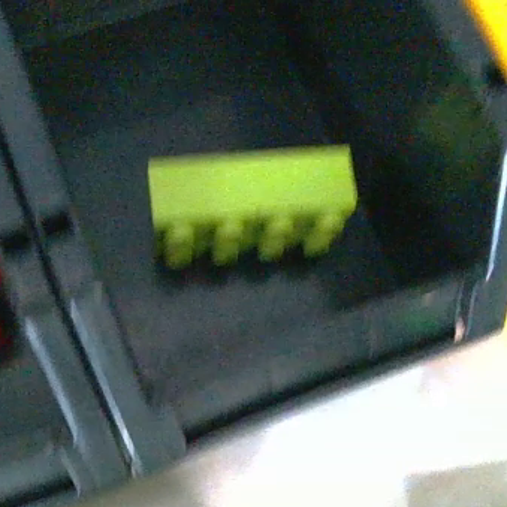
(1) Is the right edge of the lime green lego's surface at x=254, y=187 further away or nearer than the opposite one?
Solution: Further away
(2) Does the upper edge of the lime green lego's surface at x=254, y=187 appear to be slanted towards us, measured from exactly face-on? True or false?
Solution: False
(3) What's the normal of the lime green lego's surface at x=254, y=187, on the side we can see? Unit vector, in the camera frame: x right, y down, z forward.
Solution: (0.13, -0.36, -0.92)
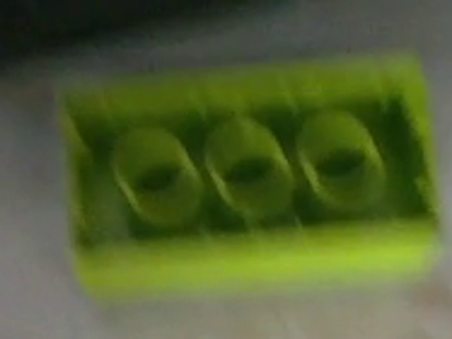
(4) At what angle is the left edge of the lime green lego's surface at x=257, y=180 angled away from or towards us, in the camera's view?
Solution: 2 deg towards us
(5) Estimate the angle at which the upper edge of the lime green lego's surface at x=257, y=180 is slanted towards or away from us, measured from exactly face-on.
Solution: 25 deg away from us
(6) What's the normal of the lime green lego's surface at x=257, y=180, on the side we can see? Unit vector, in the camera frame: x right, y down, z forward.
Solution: (0.01, -0.43, -0.90)
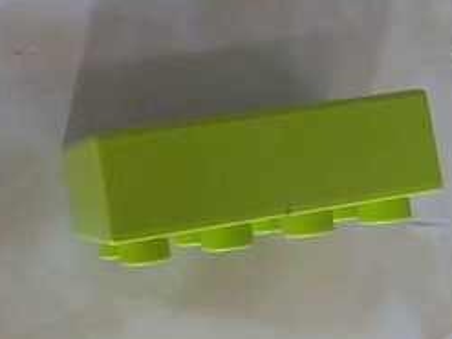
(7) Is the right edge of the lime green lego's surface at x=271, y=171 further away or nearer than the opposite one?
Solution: Further away
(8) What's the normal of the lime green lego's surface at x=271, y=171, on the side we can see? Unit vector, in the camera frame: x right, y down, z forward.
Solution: (0.38, -0.04, -0.92)
